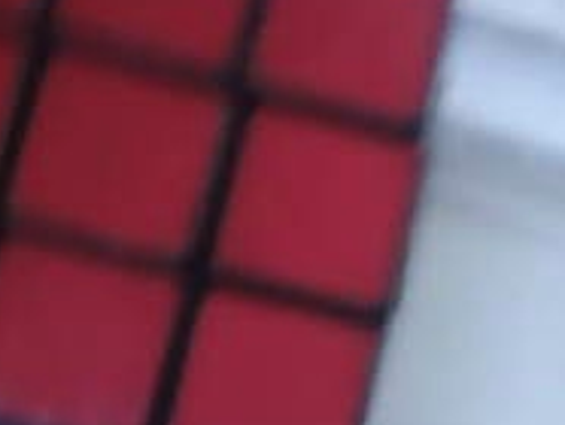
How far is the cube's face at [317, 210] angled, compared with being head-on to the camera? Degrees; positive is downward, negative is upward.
-19
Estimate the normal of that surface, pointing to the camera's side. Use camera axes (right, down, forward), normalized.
(0.01, -0.33, -0.95)
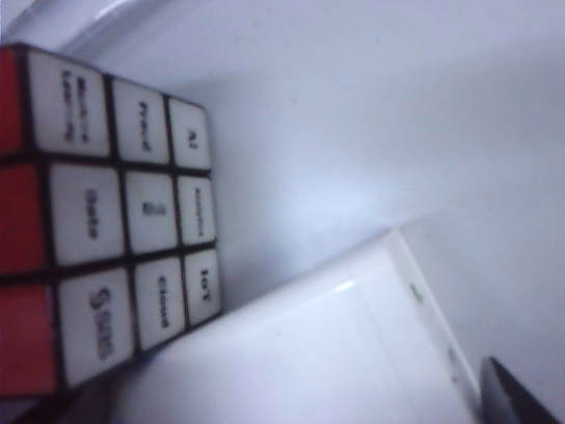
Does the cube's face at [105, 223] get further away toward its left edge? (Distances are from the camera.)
Nope.
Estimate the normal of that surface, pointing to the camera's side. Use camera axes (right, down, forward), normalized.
(0.93, -0.11, -0.35)
